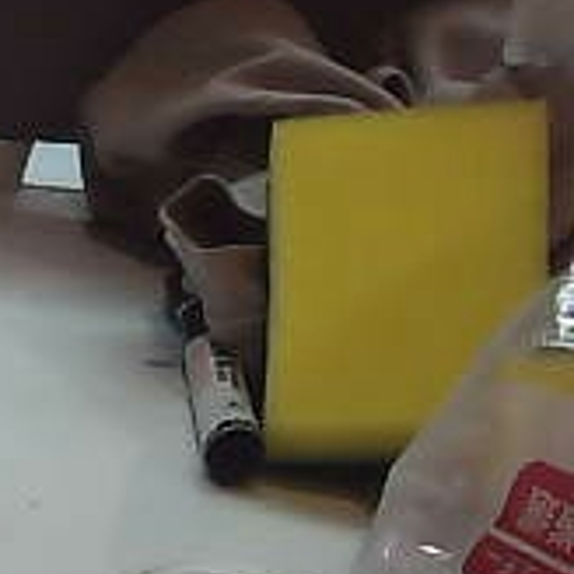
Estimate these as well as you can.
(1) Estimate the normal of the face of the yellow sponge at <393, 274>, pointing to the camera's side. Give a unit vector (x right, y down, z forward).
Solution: x=-0.02, y=-0.45, z=-0.89
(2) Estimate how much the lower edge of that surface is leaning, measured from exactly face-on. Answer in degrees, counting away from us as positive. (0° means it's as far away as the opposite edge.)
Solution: -27
